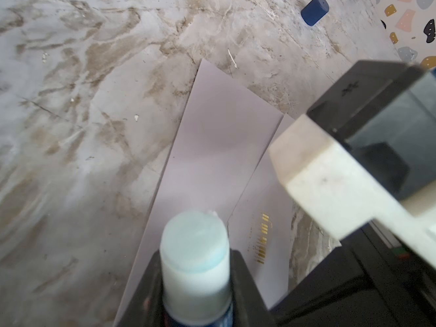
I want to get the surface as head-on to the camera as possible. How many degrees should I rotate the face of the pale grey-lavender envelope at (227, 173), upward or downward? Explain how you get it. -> Normal (right, down, forward): x=0.54, y=-0.24, z=-0.81
Result: turn it 15° downward
